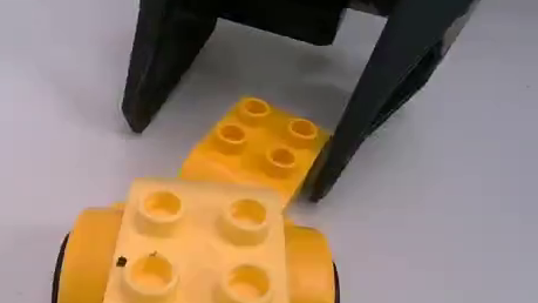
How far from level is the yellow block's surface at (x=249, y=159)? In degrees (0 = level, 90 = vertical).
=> 3 deg
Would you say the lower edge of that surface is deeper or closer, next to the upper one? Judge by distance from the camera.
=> closer
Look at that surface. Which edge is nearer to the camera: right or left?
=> left
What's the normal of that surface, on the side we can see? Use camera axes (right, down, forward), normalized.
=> x=0.26, y=-0.71, z=-0.66
